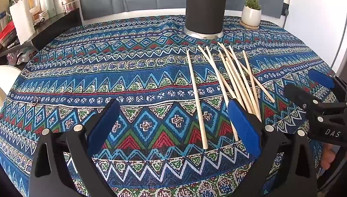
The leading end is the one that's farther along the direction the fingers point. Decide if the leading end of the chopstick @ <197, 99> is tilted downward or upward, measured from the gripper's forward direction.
Upward.
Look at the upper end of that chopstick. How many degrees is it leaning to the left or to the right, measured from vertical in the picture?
To the left by 11°.
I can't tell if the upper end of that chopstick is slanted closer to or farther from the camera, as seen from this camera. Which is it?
Farther from the camera.
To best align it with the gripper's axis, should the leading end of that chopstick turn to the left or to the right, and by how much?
Turn it to the right by 1°.
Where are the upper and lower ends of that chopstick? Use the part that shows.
<186, 48> and <205, 149>
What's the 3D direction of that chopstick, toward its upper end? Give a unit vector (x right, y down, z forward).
[-0.03, -0.79, 0.62]
